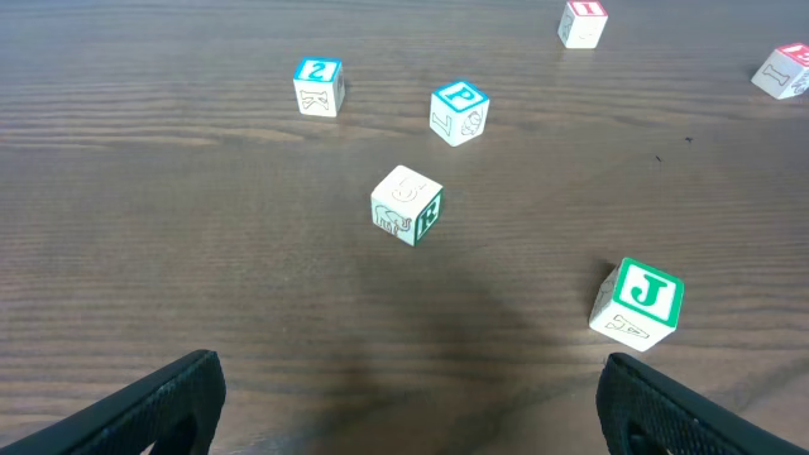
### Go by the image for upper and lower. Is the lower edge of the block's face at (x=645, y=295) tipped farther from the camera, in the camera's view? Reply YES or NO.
NO

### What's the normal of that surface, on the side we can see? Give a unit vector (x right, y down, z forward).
(0.00, -0.57, -0.82)

